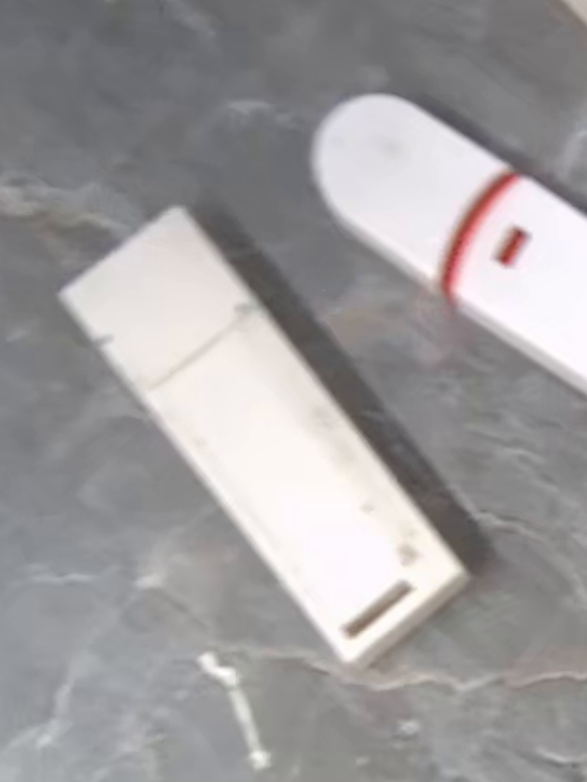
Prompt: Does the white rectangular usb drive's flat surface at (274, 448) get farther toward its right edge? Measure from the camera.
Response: No.

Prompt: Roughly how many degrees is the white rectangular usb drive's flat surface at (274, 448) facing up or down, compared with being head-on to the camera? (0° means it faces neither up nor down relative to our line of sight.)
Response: 15° up.

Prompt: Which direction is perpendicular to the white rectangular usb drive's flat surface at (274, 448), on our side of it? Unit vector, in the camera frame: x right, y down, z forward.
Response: (-0.29, -0.29, -0.91)

